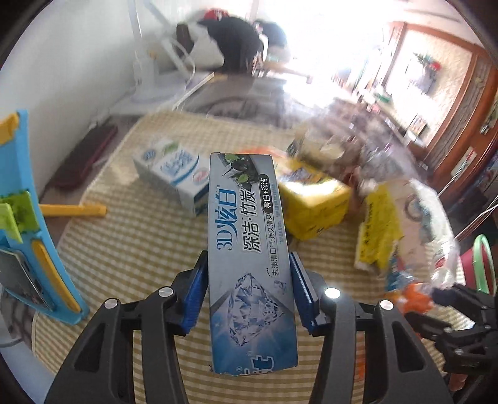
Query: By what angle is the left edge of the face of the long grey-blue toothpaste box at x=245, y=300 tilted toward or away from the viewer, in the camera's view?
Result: 9° toward
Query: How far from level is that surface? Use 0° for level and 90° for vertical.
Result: 2°
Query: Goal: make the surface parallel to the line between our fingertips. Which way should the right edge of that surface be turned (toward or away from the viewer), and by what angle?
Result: turn it 9° toward the viewer
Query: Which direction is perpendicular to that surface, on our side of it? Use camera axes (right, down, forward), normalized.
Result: [0.17, -0.57, -0.80]
